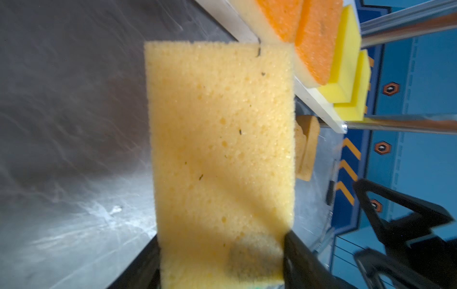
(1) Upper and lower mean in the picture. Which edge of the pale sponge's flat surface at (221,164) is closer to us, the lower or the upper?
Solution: Upper.
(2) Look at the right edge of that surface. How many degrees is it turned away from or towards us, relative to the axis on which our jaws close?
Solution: Away by 5°.
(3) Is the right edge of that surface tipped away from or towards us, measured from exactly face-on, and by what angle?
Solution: Away by 4°.
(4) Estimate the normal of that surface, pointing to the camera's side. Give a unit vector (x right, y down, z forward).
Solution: [0.11, 0.09, -0.99]
